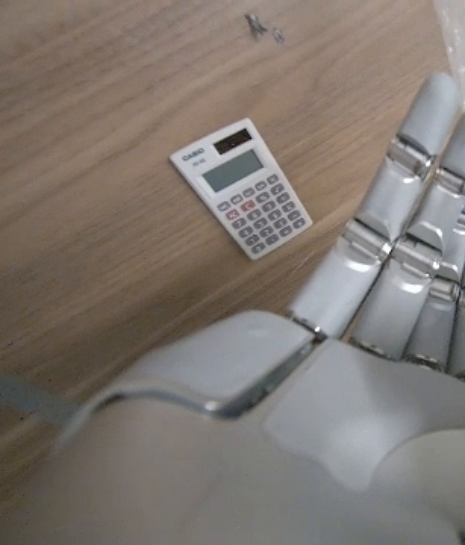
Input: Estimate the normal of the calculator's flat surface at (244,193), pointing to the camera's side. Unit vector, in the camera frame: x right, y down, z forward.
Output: (0.09, 0.43, -0.90)
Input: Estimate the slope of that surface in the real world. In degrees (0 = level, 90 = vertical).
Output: 1°
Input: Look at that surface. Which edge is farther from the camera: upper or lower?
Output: lower
